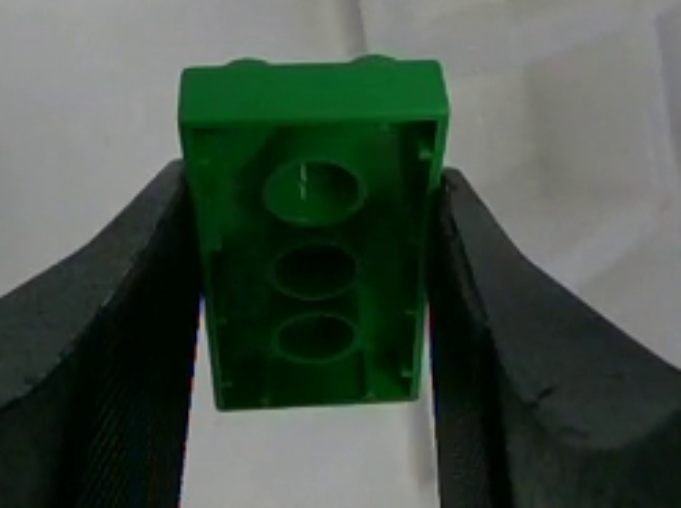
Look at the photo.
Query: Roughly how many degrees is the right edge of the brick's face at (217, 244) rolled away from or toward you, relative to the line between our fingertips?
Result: 6 degrees away from me
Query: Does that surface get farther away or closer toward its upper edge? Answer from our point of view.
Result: Closer
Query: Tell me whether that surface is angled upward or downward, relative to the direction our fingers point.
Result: Upward
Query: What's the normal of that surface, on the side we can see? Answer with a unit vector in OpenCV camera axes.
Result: (0.07, 0.73, -0.68)
